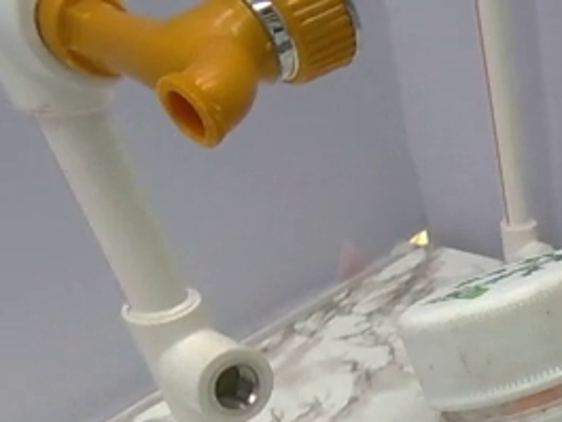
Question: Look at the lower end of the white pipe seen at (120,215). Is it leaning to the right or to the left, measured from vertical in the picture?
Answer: right

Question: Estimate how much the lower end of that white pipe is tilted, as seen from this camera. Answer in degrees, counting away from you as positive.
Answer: 37

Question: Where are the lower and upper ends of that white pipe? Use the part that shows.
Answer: (165,308) and (68,111)

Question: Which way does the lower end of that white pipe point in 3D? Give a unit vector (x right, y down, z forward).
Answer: (0.17, 0.77, 0.61)

